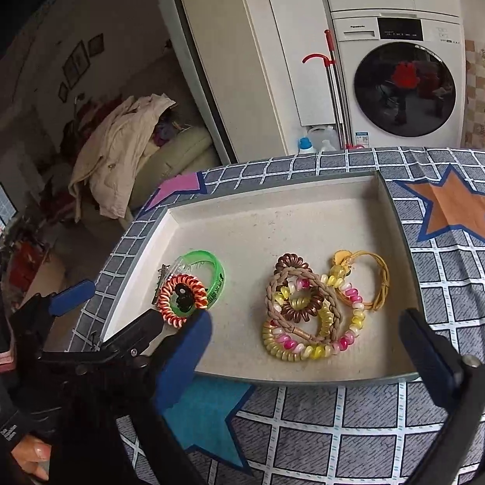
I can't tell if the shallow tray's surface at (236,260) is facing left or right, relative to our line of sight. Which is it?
Left.
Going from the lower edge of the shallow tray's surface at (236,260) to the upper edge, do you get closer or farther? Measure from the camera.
Farther.
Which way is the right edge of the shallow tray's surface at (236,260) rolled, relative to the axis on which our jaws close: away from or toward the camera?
Toward.
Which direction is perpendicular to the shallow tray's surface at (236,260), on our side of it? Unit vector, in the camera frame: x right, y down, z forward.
(-0.37, -0.67, -0.64)
